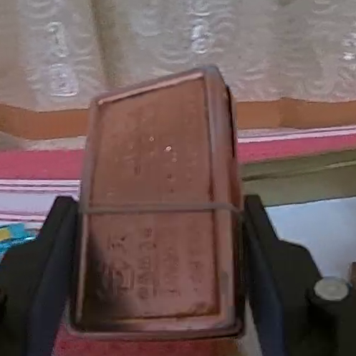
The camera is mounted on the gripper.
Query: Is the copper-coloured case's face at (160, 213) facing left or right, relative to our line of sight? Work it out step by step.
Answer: Normal (right, down, forward): x=-0.27, y=-0.40, z=-0.88
Result: Left.
